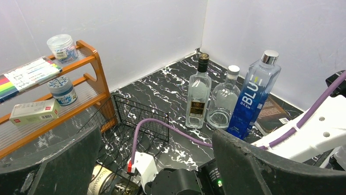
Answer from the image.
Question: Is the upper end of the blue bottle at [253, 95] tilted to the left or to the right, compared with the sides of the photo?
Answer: right

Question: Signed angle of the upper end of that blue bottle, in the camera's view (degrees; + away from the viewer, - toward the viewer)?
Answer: -38

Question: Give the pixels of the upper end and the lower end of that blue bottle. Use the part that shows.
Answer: [272, 50] and [235, 136]

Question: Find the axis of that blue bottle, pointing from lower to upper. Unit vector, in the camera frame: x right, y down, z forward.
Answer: [0.04, -0.75, -0.66]

